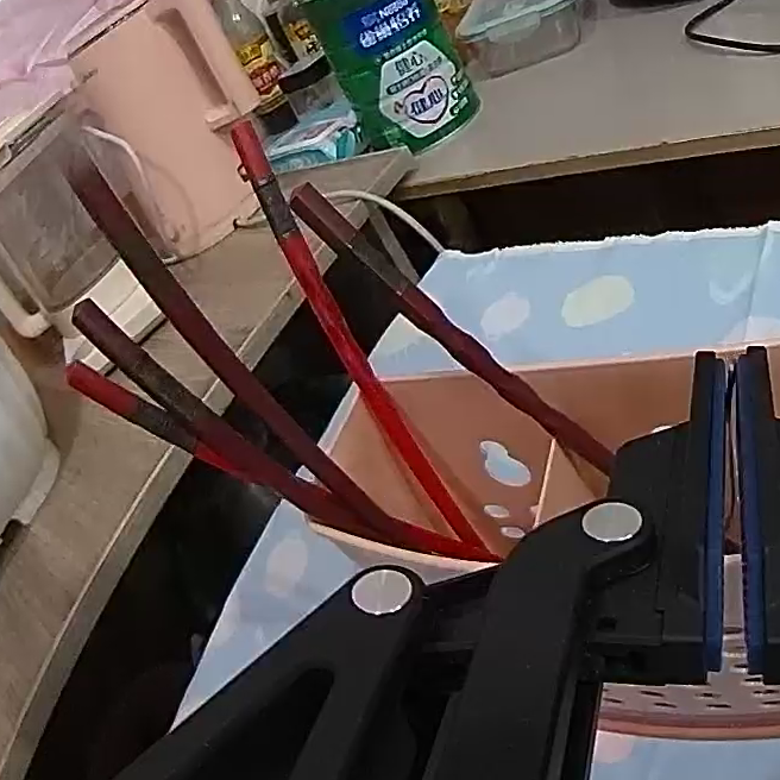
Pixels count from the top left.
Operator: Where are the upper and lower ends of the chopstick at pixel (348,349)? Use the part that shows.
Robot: (238,121) and (487,562)
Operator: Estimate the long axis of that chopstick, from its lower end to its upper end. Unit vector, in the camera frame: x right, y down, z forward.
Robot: (-0.50, -0.84, -0.20)
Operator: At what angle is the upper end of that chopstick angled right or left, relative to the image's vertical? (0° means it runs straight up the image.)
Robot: Left by 29°
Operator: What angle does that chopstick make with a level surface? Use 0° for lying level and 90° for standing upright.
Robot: 66°
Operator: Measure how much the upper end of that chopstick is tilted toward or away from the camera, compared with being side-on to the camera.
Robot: Toward by 8°
